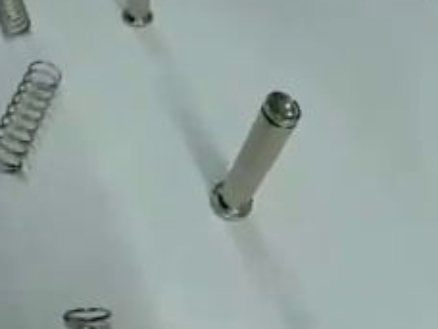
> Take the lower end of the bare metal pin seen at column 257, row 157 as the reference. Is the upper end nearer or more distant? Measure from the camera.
Nearer
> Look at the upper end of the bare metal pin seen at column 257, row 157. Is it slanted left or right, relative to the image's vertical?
Right
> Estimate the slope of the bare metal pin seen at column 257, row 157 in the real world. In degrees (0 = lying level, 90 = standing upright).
89 degrees
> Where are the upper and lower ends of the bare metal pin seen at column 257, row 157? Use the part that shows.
column 290, row 95 and column 222, row 217
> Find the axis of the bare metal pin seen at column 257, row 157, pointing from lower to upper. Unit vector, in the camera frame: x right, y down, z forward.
[0.25, -0.54, -0.81]
